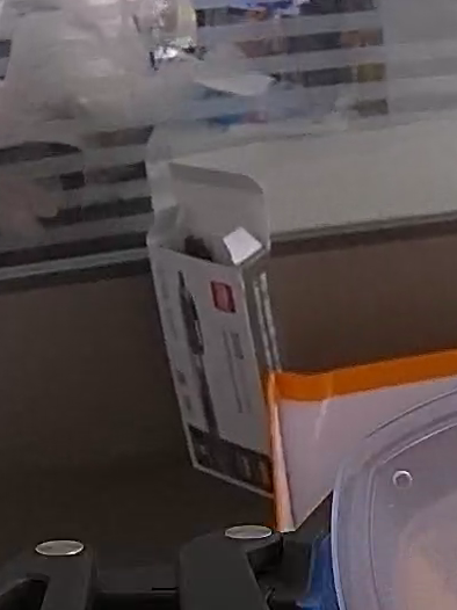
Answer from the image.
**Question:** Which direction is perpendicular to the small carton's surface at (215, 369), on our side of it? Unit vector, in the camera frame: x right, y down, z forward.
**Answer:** (-0.69, 0.40, -0.61)

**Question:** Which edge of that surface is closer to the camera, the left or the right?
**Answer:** Right.

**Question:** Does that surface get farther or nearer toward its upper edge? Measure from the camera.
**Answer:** Nearer.

